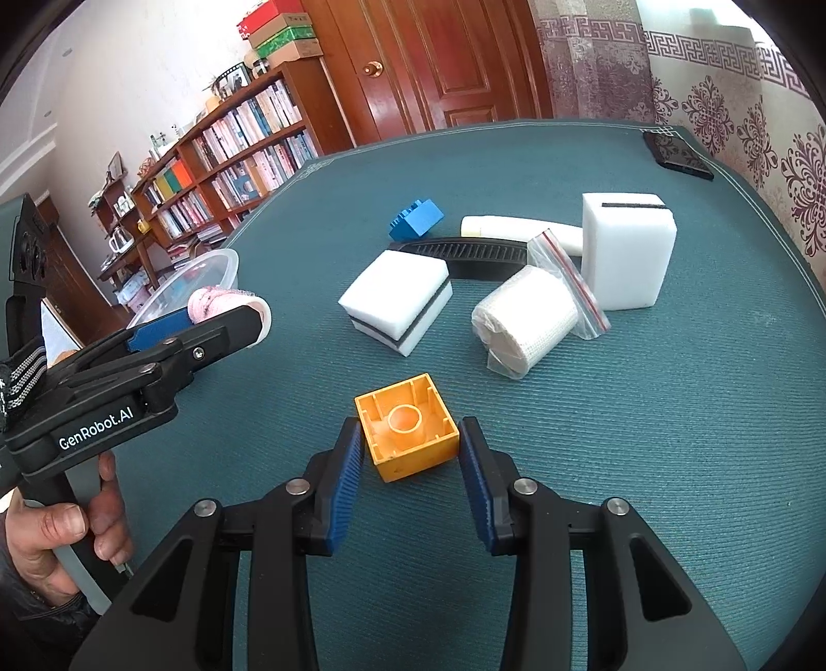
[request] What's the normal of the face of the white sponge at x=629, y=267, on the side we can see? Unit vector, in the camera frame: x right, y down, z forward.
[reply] [-0.16, 0.76, -0.63]
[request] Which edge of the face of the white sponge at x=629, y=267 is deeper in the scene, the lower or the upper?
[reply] Lower
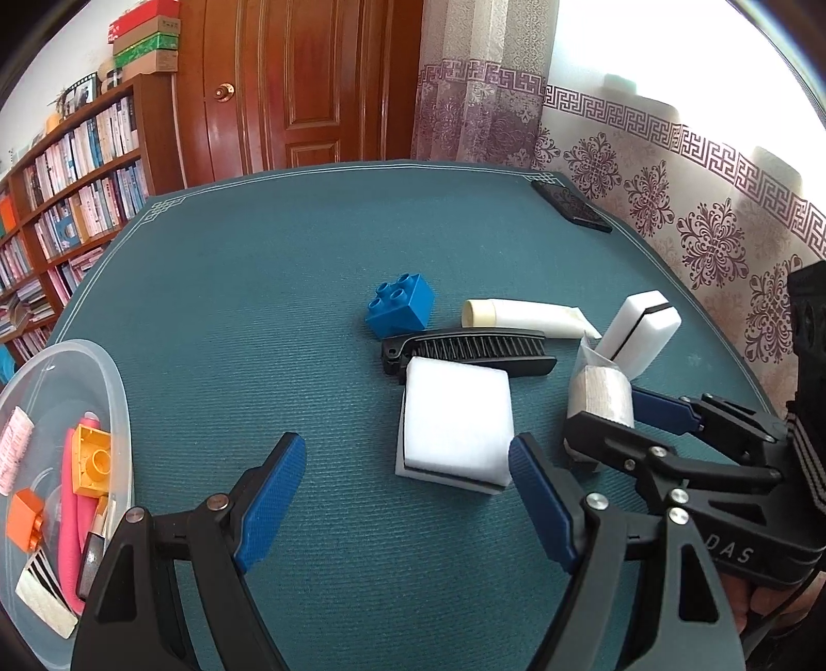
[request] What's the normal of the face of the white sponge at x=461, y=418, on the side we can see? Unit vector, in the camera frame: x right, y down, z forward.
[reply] [0.09, -0.66, -0.74]
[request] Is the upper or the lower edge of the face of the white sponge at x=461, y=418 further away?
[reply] Upper
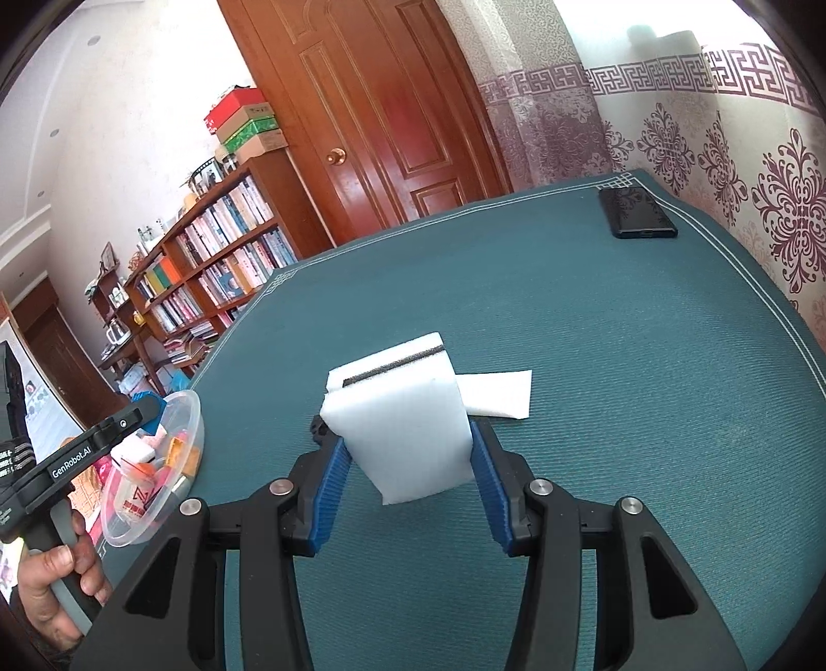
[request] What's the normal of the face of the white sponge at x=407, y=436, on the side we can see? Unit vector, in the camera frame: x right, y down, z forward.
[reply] [0.07, 0.40, -0.92]
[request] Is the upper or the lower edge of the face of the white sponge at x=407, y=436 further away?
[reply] Lower
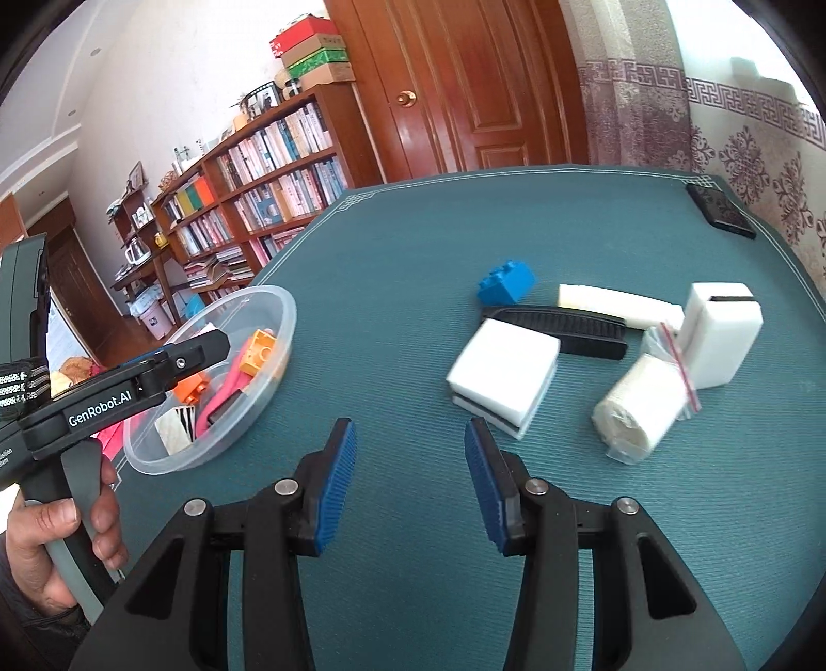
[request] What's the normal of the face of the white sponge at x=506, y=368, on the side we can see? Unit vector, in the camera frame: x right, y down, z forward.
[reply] [-0.28, -0.68, -0.68]
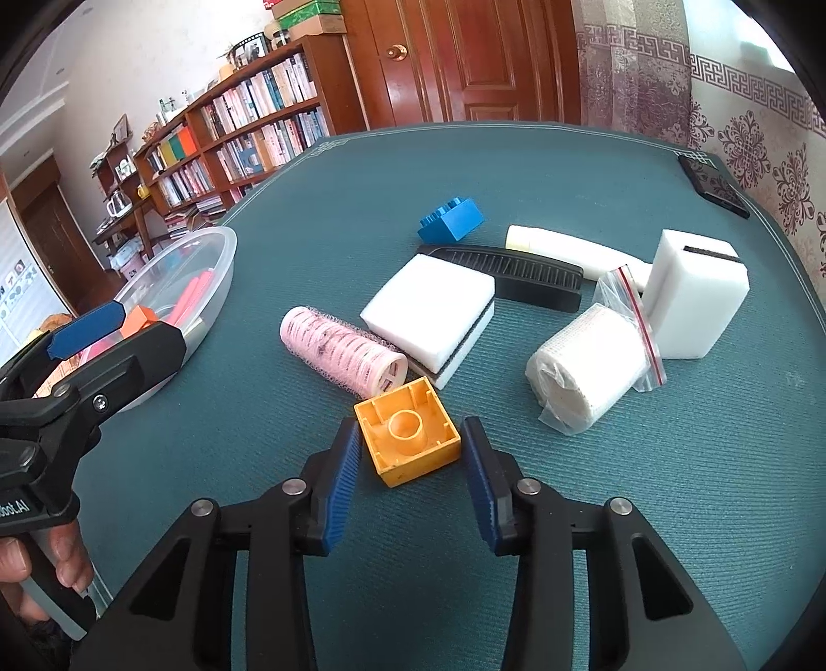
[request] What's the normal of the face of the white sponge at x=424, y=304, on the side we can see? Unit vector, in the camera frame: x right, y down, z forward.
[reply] [-0.20, -0.59, -0.78]
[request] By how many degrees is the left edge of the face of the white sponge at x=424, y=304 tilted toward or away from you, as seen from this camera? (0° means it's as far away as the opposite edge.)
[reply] Away by 13 degrees
